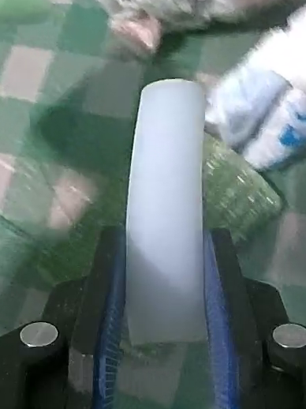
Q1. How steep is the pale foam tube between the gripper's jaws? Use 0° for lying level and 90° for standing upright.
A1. 5 deg

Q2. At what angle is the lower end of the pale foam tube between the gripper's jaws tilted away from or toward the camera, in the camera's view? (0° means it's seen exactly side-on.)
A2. Toward by 14 deg

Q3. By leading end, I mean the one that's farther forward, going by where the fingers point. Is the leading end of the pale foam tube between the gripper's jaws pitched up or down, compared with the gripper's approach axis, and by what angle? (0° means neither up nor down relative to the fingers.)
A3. Up by 51 deg

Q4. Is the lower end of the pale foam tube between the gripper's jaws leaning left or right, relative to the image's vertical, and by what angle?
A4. Left by 3 deg

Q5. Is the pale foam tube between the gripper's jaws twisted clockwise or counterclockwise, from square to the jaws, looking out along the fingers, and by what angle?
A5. Clockwise by 3 deg

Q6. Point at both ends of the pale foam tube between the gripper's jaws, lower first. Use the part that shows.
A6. column 160, row 345 and column 172, row 79

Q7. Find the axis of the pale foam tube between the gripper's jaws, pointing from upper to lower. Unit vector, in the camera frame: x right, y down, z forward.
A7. (-0.05, 0.97, -0.24)

